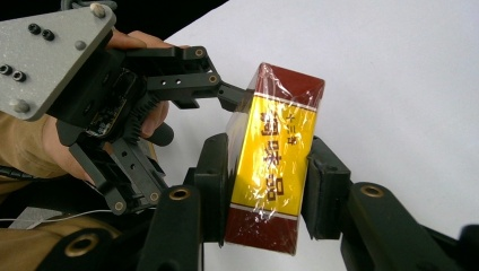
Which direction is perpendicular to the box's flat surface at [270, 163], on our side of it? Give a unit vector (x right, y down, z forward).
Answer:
[0.04, -0.13, -0.99]
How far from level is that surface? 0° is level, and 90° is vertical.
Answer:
28°
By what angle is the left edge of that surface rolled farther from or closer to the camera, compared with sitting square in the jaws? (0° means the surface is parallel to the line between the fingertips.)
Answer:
2° closer to the camera
